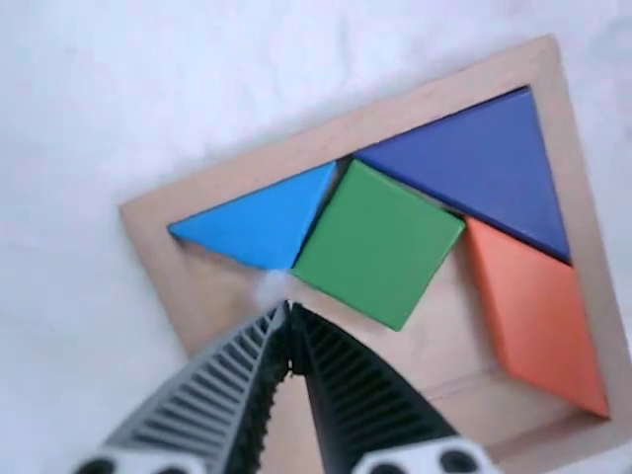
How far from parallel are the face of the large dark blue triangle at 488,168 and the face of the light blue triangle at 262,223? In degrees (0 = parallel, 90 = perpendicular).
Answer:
2°.
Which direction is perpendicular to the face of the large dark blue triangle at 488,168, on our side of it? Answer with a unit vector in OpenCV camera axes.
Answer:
x=0.02, y=0.17, z=-0.99
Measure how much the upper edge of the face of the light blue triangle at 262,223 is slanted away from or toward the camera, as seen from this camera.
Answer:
7° toward the camera.
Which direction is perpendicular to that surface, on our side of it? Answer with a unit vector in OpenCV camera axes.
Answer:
x=0.00, y=0.14, z=-0.99
